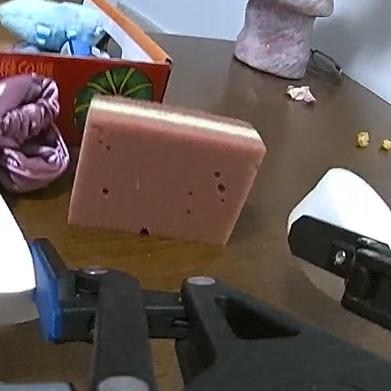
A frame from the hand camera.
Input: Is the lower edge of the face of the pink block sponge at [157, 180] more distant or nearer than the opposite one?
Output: more distant
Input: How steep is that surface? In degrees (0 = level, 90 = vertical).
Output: 89°
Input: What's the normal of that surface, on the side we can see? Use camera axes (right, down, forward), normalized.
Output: x=0.18, y=0.55, z=-0.81
